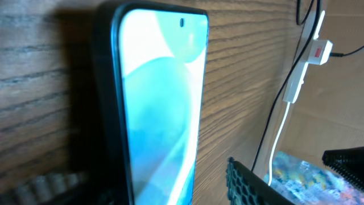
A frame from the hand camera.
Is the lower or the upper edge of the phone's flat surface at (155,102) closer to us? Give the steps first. Normal (right, down, forward): x=0.82, y=0.26, z=-0.51
Result: The upper edge
